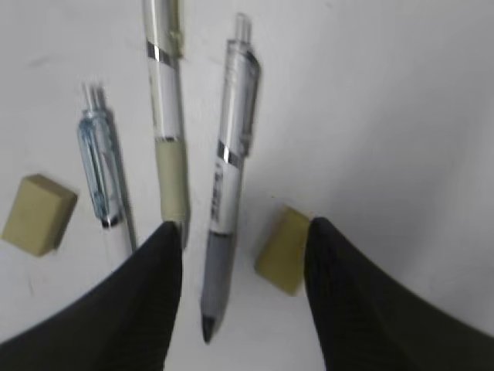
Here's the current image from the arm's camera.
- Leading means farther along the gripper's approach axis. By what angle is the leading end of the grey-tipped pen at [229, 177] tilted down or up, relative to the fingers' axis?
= 74° up
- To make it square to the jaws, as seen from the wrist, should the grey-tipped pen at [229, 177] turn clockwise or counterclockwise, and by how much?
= Turn it 7° counterclockwise
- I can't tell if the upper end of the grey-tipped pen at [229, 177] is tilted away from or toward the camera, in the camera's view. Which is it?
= Toward
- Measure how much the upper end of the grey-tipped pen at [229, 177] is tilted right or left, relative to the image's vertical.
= 7° right
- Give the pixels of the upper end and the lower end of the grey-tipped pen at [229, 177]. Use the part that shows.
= [247, 14] and [209, 343]
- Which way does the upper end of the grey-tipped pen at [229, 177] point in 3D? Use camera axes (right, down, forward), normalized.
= x=0.12, y=-0.98, z=-0.18
